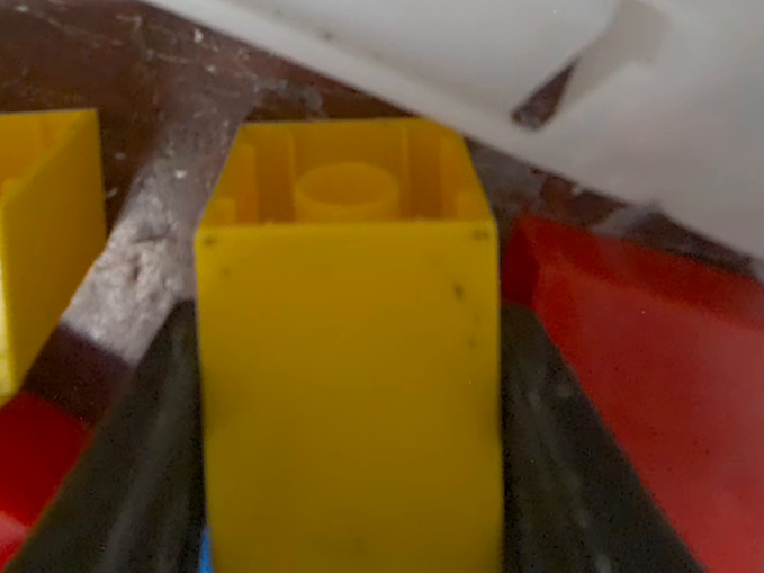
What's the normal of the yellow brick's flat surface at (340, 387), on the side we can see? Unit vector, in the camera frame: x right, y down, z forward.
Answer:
(0.04, 0.47, -0.88)
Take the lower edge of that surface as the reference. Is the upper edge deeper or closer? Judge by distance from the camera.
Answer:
closer
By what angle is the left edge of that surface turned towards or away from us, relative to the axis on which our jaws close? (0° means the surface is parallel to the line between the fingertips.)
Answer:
1 degree away from us
